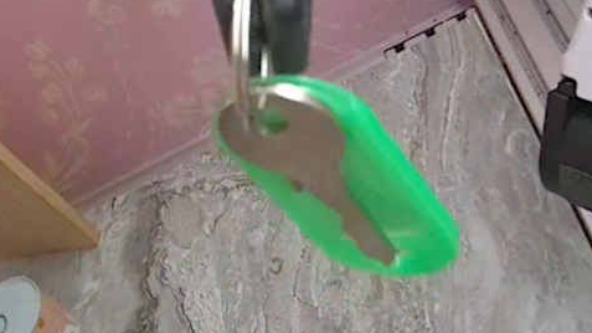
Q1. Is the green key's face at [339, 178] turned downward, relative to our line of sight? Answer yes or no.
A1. Yes

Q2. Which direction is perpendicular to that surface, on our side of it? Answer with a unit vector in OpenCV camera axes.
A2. [-0.02, 0.79, -0.62]

